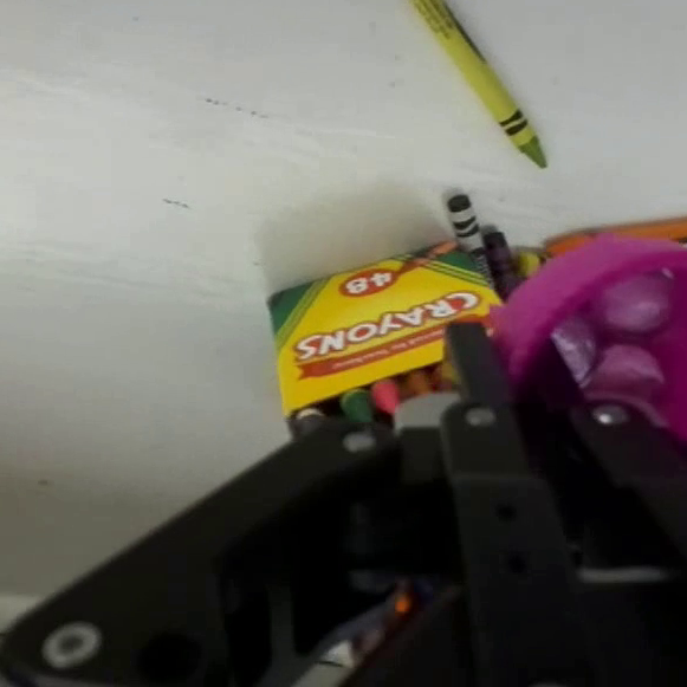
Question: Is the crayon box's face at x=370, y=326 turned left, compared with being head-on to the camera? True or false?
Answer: true

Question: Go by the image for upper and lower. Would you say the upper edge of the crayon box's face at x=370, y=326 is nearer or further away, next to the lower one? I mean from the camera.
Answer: further away

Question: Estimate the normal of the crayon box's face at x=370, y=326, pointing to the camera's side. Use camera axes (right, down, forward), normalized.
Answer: [-0.27, -0.84, -0.46]

